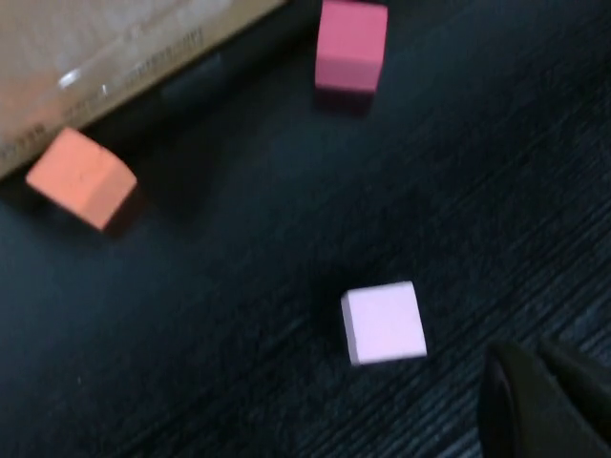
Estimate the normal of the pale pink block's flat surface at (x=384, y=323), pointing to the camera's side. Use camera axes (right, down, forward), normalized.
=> (0.01, -0.26, -0.97)
